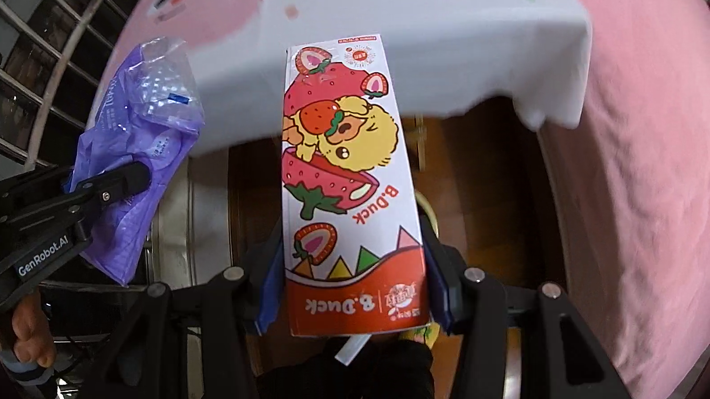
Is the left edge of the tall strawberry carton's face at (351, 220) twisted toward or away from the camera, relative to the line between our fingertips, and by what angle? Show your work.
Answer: Normal (right, down, forward): x=-0.05, y=-0.28, z=-0.96
Line between the fingertips: x=1.00, y=0.00, z=0.01
Result: away from the camera by 4°
